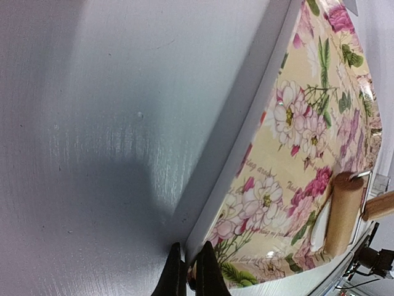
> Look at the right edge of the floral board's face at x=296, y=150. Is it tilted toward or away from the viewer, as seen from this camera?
Away.
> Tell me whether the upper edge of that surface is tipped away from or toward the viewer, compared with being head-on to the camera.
Toward.
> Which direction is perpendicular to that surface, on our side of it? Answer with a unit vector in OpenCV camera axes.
[0.50, 0.24, -0.83]
